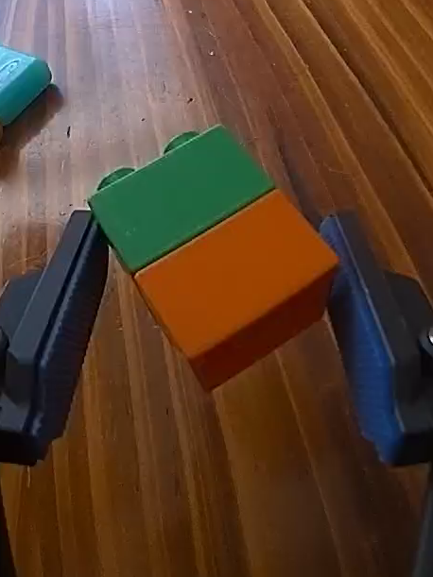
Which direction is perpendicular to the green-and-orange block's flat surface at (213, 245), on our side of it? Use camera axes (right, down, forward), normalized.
(-0.08, -0.37, -0.93)
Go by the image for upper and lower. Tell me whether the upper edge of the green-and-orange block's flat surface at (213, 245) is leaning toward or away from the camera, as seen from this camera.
Away from the camera
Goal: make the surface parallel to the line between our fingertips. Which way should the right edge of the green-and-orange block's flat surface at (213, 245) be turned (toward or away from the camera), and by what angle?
Turn it 5° away from the camera
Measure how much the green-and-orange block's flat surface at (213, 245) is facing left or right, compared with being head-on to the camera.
5° left
